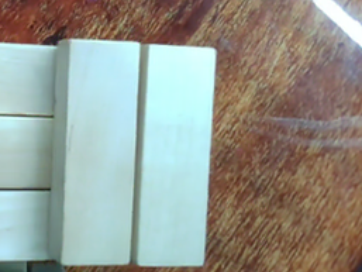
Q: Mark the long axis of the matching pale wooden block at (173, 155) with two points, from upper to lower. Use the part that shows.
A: (177, 46) and (169, 269)
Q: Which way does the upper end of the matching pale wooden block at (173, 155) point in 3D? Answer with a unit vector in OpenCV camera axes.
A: [0.05, -1.00, -0.09]
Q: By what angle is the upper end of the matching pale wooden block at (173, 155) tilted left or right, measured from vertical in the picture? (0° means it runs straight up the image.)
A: Right by 2 degrees
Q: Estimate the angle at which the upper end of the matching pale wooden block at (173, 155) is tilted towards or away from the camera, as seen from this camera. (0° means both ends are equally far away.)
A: Towards by 7 degrees
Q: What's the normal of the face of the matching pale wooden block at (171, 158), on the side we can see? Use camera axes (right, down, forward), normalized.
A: [0.39, 0.09, -0.92]
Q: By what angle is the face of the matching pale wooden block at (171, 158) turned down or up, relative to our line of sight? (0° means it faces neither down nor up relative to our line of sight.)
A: Down by 8 degrees
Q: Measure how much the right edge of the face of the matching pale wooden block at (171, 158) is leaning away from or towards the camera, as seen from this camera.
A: Away by 22 degrees
